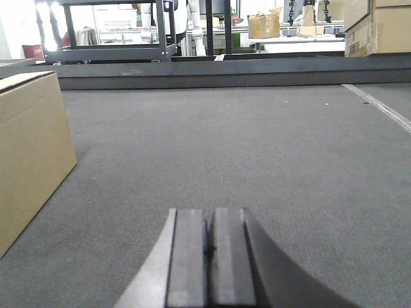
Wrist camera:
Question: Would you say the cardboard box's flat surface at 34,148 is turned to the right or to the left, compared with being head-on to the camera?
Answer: to the right

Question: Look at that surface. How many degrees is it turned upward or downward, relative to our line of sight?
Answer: 6 degrees upward

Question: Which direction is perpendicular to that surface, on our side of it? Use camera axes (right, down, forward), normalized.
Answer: [1.00, -0.05, -0.03]

